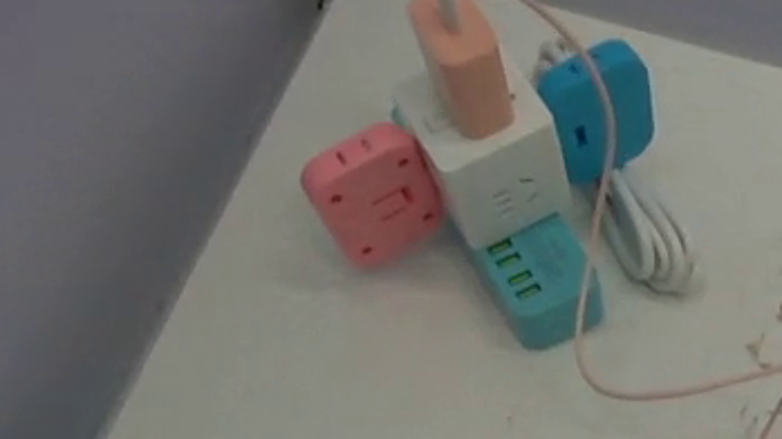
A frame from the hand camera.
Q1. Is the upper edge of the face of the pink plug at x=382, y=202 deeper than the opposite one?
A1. nope

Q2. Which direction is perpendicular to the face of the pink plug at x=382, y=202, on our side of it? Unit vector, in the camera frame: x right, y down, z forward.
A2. (0.39, 0.62, -0.69)

